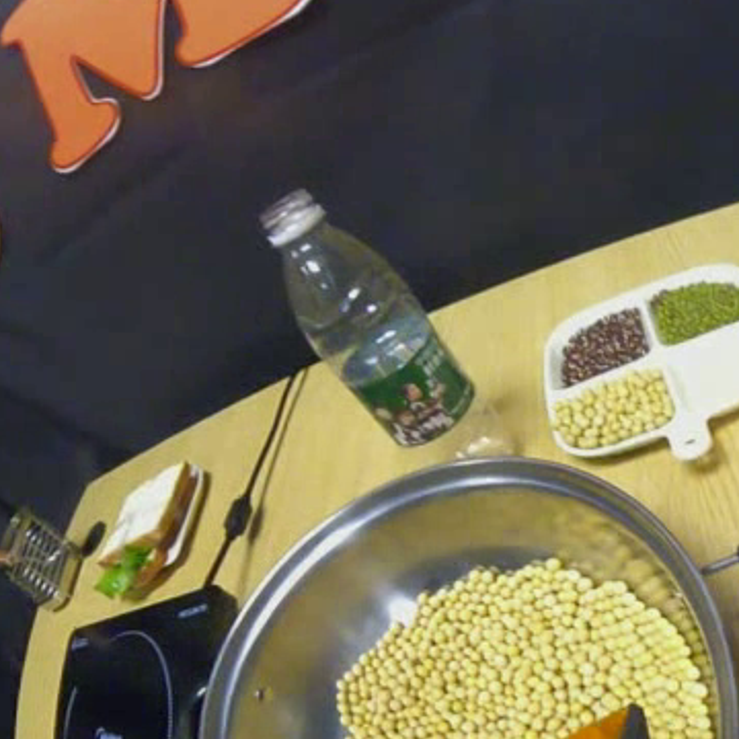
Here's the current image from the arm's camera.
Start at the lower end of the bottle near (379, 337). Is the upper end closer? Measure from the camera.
Yes

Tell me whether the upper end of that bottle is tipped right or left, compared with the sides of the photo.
Left

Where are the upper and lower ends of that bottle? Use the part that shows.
(276, 202) and (493, 468)

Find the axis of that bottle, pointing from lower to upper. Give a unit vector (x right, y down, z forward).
x=-0.61, y=-0.75, z=-0.26

